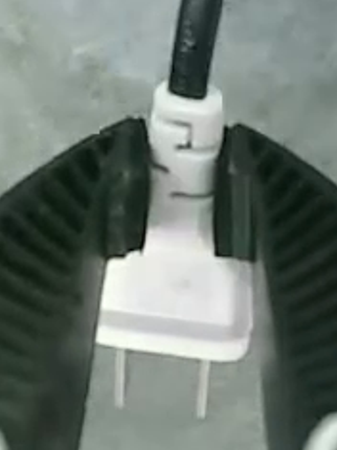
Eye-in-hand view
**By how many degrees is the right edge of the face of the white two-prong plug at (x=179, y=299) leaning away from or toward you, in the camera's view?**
toward by 8 degrees

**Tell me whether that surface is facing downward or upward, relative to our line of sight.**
down

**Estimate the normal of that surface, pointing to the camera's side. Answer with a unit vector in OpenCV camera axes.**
[-0.14, 0.26, -0.95]

